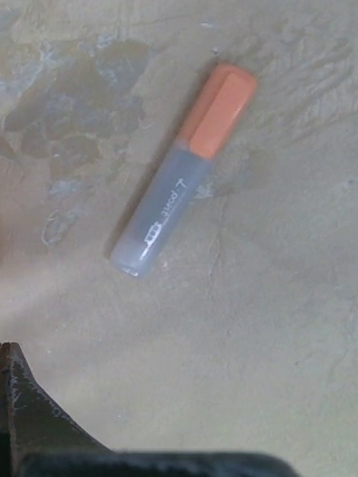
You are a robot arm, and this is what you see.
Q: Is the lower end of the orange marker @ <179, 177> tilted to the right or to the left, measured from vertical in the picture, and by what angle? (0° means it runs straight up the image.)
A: to the left by 30°
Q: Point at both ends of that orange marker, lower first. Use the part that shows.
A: <124, 271> and <242, 69>
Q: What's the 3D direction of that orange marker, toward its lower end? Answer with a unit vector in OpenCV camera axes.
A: (-0.50, 0.86, 0.14)
